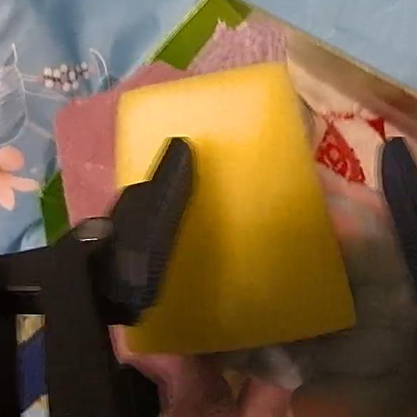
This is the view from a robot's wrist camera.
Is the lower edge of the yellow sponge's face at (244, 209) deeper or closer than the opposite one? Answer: Closer.
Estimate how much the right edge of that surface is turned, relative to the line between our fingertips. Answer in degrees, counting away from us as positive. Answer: -5
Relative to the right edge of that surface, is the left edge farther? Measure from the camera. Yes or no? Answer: Yes.
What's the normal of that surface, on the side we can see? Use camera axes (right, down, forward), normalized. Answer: [-0.24, -0.15, -0.96]
